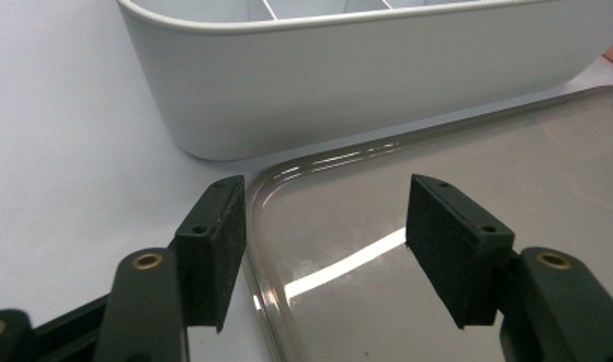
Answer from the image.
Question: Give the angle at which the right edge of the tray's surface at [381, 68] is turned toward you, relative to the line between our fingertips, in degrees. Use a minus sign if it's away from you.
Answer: -20

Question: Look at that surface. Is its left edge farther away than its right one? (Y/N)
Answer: N

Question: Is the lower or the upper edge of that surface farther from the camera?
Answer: Lower.

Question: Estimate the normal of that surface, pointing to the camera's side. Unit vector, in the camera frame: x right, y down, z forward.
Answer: (0.37, 0.84, -0.41)

